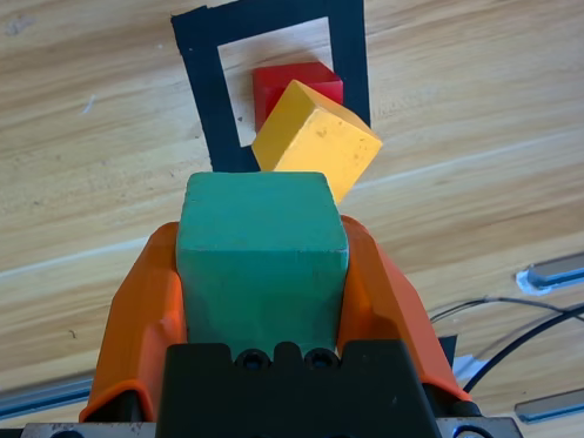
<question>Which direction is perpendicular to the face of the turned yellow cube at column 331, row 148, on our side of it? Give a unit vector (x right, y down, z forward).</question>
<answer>(0.23, 0.53, -0.81)</answer>
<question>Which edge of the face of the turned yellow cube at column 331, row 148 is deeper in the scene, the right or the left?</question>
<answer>the right edge</answer>
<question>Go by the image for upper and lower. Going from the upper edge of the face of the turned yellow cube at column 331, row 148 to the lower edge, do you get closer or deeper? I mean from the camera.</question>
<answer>deeper</answer>
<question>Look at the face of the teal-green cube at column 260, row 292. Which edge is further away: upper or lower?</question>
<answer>the lower edge</answer>
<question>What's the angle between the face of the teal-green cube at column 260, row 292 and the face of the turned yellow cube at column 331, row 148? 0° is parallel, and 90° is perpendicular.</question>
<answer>9°</answer>
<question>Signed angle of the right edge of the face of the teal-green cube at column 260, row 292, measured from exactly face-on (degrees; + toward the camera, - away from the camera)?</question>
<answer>-3</answer>
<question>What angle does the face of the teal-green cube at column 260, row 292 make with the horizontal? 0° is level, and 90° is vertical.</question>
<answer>8°</answer>
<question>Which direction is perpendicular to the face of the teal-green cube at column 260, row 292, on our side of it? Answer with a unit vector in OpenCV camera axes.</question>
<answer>(0.10, 0.49, -0.87)</answer>
